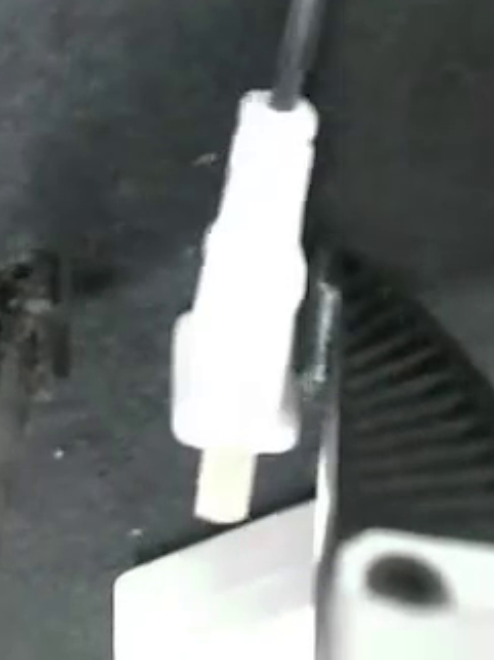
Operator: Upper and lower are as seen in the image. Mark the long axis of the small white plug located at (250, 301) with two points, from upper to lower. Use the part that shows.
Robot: (281, 95) and (217, 522)
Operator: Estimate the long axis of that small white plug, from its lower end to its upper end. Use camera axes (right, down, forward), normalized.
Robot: (0.16, -0.95, -0.27)
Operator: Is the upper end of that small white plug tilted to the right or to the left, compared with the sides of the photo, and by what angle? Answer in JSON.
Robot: {"direction": "right", "degrees": 8}
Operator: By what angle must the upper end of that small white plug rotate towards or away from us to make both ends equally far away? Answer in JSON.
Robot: {"turn": "away", "degrees": 15}
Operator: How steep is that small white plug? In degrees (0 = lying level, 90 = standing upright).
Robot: 26 degrees
